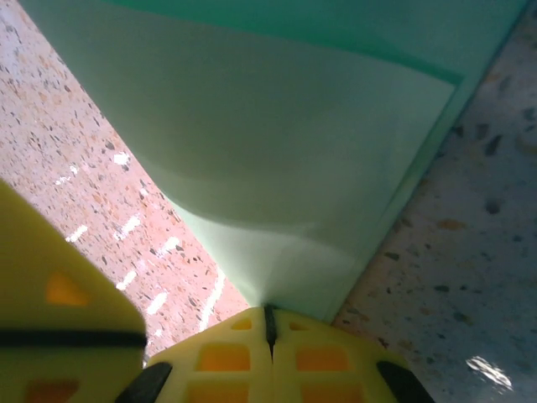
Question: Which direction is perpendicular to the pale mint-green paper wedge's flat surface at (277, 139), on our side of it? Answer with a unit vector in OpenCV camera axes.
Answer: [-0.54, 0.48, -0.69]

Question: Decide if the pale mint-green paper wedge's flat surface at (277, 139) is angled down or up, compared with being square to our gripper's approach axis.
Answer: Down.

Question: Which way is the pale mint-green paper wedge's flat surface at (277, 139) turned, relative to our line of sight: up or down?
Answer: Down.

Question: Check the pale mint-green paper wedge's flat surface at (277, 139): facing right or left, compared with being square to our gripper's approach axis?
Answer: Left.

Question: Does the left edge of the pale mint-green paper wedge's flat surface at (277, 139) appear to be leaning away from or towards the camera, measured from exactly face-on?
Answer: Away.

